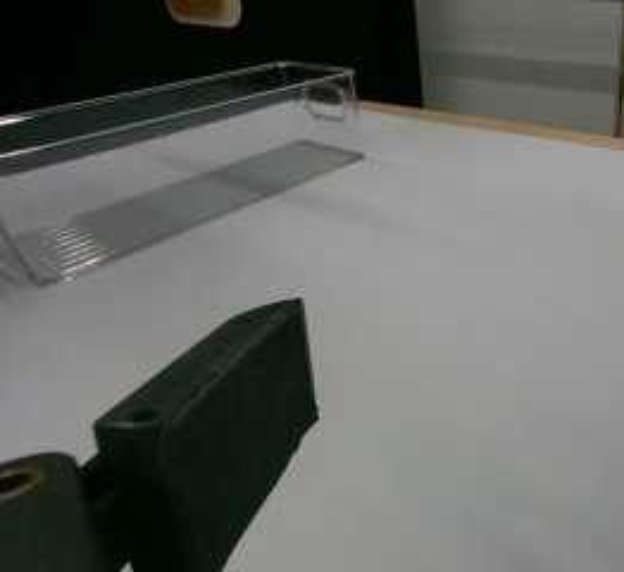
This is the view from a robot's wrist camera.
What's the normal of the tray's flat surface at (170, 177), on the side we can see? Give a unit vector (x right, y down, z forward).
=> [0.57, 0.33, -0.75]
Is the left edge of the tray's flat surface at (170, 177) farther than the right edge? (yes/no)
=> no
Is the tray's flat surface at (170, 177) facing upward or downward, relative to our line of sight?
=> downward
